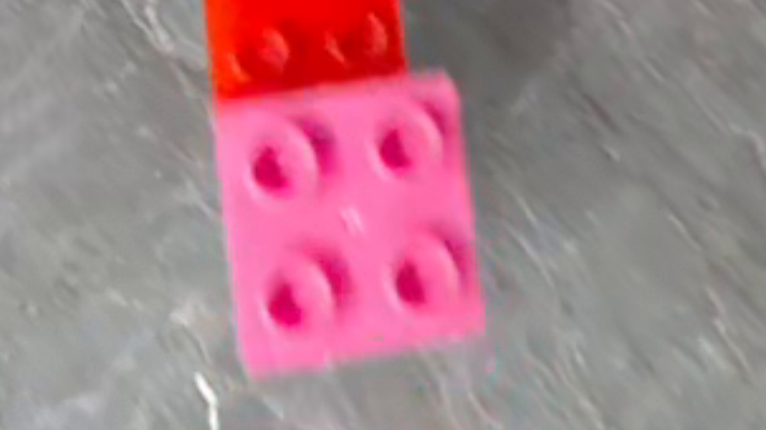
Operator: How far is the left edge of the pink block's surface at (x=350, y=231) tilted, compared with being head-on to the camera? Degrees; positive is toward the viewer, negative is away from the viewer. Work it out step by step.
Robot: Normal (right, down, forward): [0.08, 0.04, -1.00]
Result: 4
